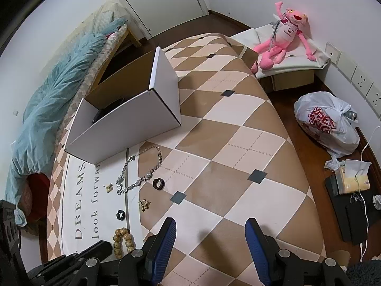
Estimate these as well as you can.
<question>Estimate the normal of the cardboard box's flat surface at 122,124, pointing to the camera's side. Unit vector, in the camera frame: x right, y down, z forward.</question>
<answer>[0.12, 0.83, -0.54]</answer>
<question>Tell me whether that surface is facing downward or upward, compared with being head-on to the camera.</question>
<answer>down</answer>
